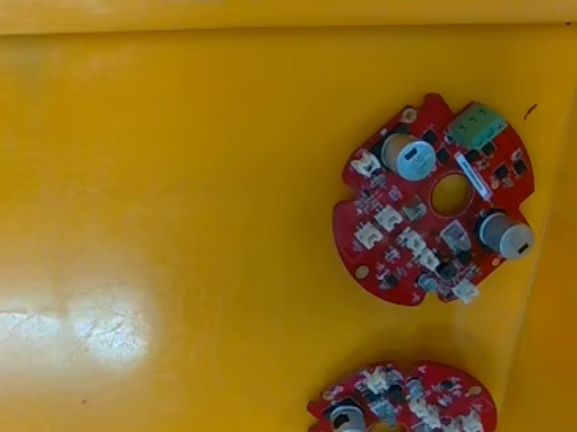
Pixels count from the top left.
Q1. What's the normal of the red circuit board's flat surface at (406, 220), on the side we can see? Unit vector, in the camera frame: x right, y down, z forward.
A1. (0.29, 0.37, -0.88)

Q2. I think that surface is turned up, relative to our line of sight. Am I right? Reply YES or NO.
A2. NO

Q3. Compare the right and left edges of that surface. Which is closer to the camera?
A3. left

